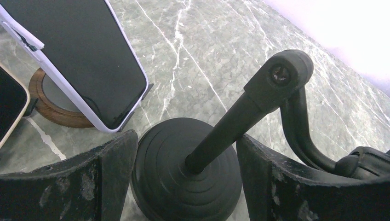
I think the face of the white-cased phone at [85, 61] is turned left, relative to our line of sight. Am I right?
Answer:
no
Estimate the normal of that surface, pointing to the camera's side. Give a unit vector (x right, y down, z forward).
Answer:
(0.91, 0.06, -0.40)
